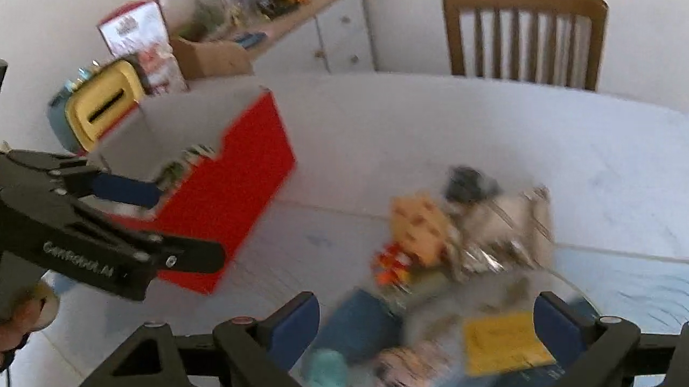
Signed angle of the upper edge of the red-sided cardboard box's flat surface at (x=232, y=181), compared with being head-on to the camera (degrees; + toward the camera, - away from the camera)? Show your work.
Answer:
Normal (right, down, forward): (0.89, 0.08, -0.45)
Result: 6
